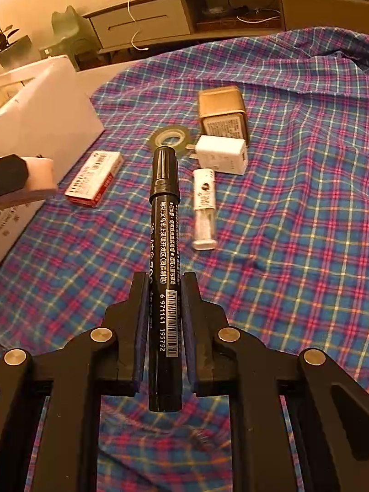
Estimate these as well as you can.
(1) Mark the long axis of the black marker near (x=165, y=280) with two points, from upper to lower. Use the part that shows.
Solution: (x=165, y=146) and (x=165, y=412)
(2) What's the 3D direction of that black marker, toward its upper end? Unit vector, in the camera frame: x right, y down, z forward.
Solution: x=-0.03, y=-0.92, z=0.40
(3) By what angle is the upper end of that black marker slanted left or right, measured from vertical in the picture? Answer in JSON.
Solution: {"direction": "none", "degrees": 0}
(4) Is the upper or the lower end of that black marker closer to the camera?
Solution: Lower
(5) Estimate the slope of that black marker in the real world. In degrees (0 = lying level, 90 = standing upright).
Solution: 7 degrees
